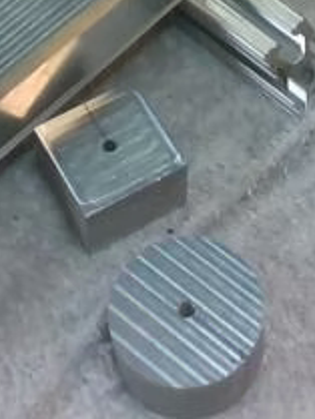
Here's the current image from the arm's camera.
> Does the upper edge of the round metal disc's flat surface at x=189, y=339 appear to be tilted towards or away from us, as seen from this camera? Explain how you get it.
Normal (right, down, forward): x=-0.07, y=-0.41, z=-0.91
Result: away
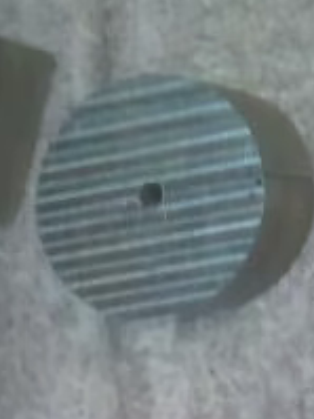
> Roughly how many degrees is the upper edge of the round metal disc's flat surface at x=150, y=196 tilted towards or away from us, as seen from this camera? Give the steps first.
Normal (right, down, forward): x=-0.43, y=0.01, z=-0.90
Result: 0 degrees
